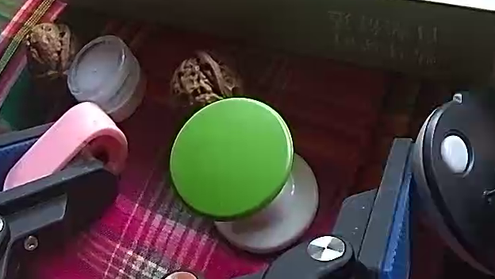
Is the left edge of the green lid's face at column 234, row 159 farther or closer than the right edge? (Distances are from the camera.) farther
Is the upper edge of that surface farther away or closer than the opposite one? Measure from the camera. farther away
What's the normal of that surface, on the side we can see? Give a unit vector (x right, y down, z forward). x=-0.31, y=-0.47, z=-0.82
